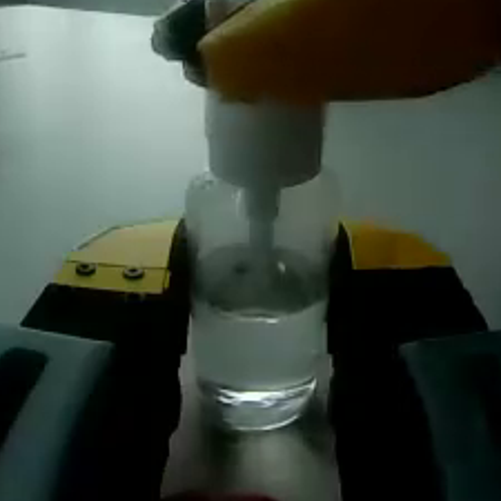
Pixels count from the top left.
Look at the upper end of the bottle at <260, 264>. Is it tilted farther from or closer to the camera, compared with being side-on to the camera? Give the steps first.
Ends: upper <264, 95>; lower <253, 429>
Axis, lower to upper (right, down, forward): [0.02, -0.88, -0.47]
Result: closer to the camera

